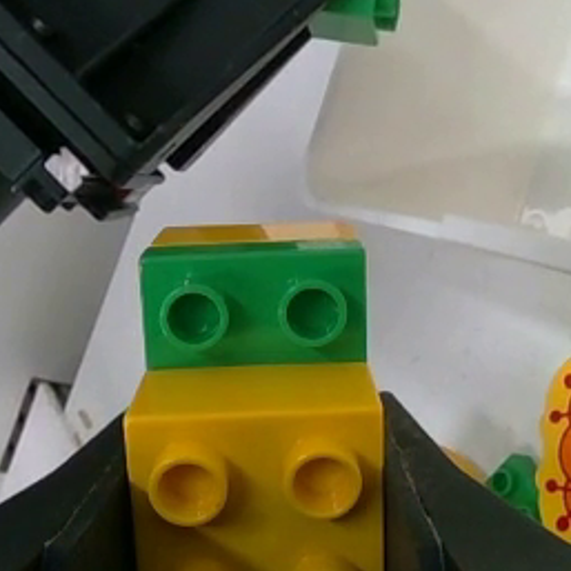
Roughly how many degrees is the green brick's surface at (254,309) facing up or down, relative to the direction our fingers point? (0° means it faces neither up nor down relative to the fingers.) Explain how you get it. Normal (right, down, forward): x=-0.01, y=0.11, z=-0.99
Fingers: x=0.01, y=-0.75, z=0.66
Result: Up by 43°.
